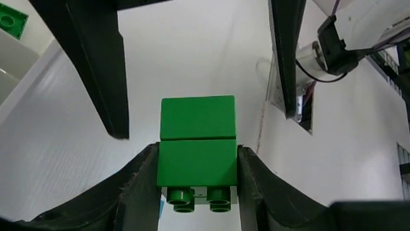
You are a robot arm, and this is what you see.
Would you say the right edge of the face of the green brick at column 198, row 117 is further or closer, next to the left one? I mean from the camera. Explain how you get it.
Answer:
Normal (right, down, forward): [-0.12, -0.44, -0.89]
Result: closer
